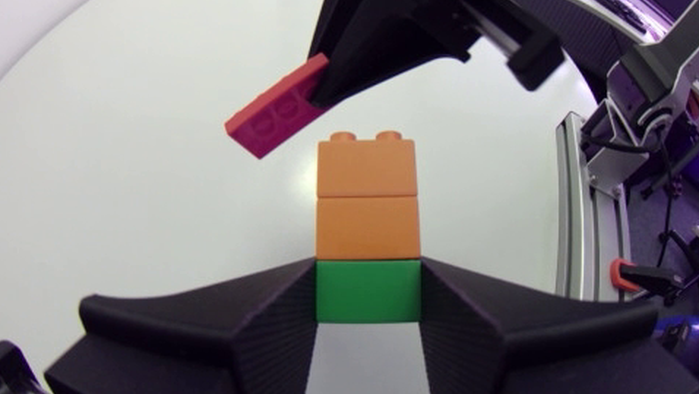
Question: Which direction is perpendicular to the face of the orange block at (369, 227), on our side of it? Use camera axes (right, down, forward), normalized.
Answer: (-0.06, -0.22, -0.97)

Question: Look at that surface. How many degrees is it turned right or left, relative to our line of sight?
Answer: 0°

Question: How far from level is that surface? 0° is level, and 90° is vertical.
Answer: 20°

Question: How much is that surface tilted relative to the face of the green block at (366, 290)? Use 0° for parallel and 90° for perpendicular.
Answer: 3°

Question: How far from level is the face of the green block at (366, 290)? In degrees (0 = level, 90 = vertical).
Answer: 22°

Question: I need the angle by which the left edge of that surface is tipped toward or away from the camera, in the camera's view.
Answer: Away by 1°

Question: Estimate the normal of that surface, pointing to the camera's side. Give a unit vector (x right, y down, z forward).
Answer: (-0.07, -0.17, -0.98)

